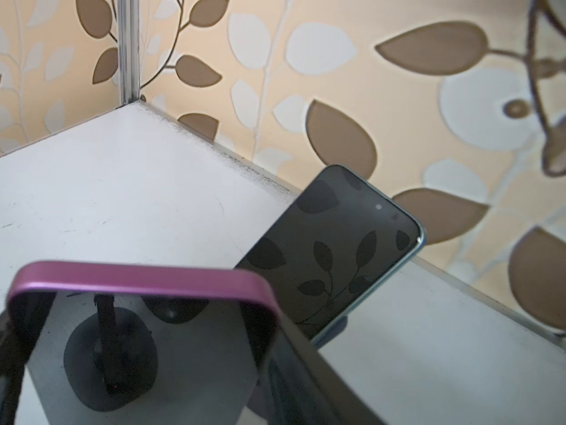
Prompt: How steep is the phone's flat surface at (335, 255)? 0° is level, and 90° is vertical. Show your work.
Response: Normal (right, down, forward): [-0.45, -0.19, -0.87]
Up: [0.27, -0.71, -0.65]
Result: 54°

